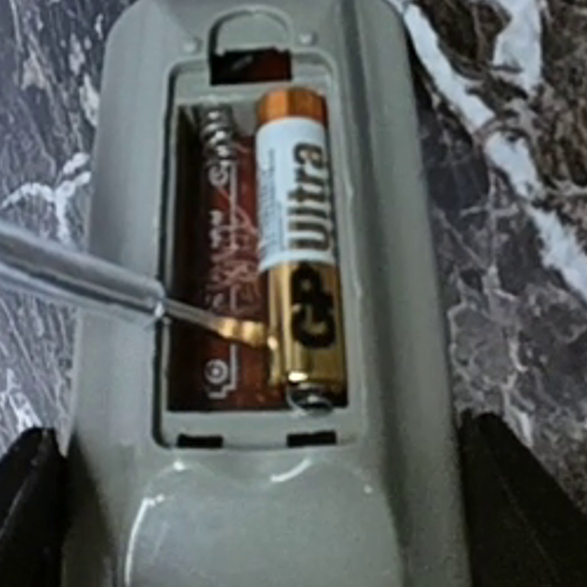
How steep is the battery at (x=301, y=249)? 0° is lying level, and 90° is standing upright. 28 degrees
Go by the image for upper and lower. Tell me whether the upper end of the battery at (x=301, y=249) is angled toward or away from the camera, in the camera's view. away
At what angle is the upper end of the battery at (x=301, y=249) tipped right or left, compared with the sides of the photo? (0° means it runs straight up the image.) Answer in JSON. {"direction": "left", "degrees": 4}
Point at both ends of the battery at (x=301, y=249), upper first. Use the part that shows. (x=288, y=87) and (x=313, y=410)
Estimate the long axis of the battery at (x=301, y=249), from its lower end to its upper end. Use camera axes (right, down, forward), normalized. x=-0.07, y=-0.94, z=0.34
